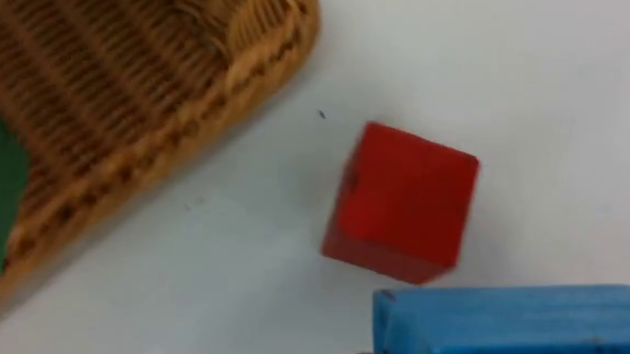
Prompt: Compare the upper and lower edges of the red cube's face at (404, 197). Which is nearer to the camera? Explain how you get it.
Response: Normal (right, down, forward): x=0.15, y=-0.31, z=-0.94
Result: lower

